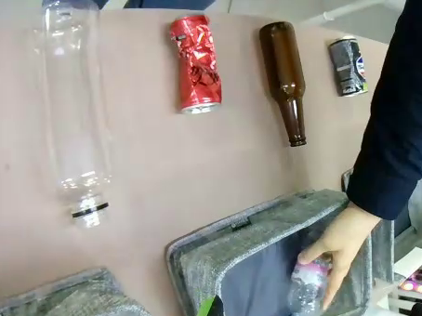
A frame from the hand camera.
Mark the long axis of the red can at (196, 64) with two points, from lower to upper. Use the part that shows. (202, 112) and (191, 16)
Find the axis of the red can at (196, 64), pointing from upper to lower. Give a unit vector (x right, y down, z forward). (0.16, 0.99, 0.01)
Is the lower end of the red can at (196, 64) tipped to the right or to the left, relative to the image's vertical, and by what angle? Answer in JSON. {"direction": "right", "degrees": 6}
